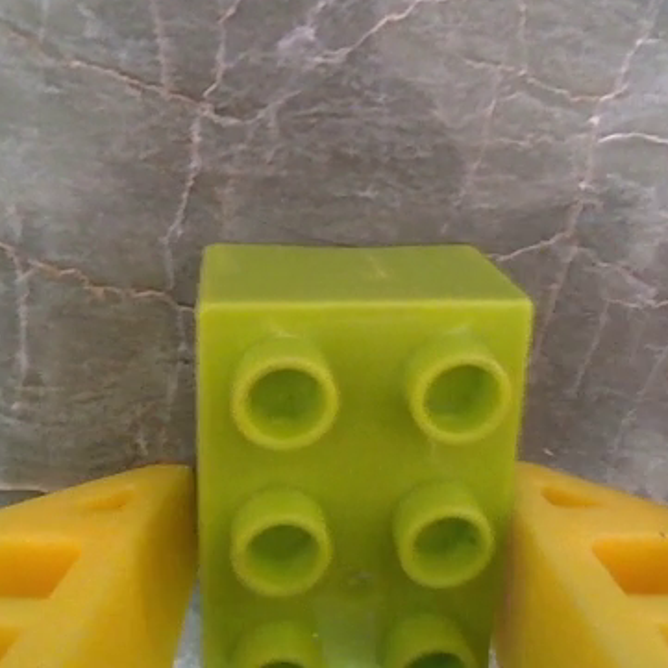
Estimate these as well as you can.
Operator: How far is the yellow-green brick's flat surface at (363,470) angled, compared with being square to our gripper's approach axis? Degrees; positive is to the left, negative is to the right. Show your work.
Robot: Normal (right, down, forward): (0.09, 0.38, -0.92)
Fingers: (0.00, -0.56, 0.83)
Result: -6
